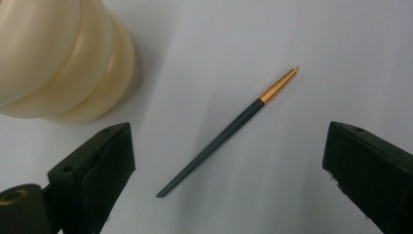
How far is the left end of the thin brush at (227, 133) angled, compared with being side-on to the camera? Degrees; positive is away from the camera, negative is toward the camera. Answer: 1
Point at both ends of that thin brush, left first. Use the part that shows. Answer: (157, 197) and (298, 67)
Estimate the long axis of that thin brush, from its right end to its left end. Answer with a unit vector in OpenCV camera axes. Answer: (-0.73, 0.68, 0.04)
